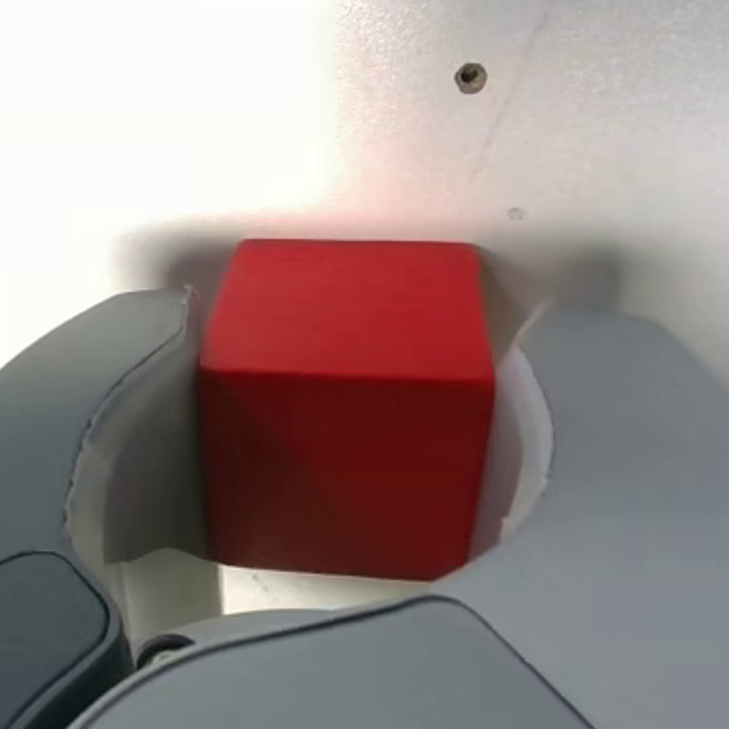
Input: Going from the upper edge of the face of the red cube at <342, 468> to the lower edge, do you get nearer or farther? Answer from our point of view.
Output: farther
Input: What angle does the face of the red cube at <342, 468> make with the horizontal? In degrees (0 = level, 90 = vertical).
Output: 6°
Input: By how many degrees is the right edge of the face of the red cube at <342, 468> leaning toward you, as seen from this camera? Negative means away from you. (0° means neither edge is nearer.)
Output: 4
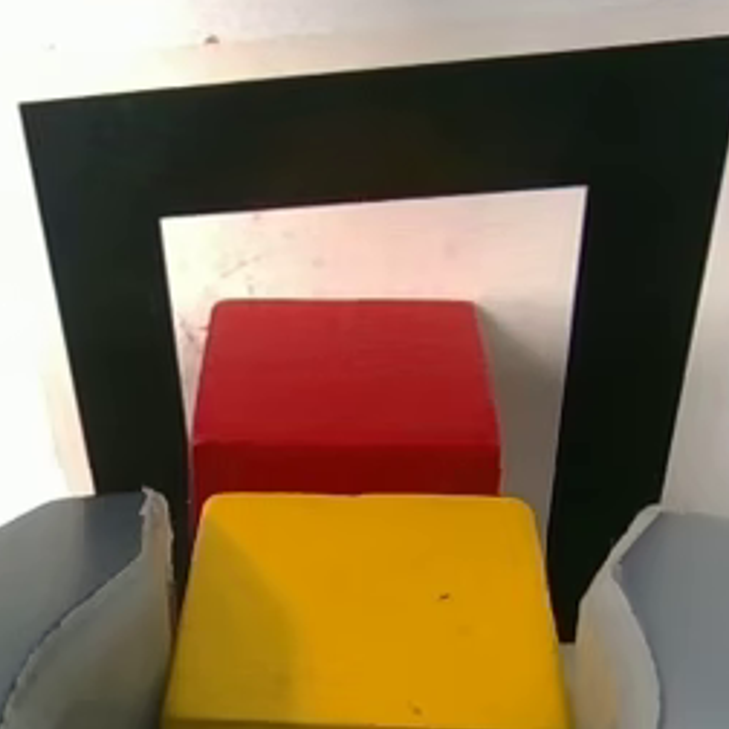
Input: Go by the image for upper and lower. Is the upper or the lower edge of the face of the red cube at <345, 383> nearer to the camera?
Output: the lower edge
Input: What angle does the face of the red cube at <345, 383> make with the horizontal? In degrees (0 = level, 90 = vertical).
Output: 90°
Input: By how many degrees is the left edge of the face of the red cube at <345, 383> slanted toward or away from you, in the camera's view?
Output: toward me by 4°
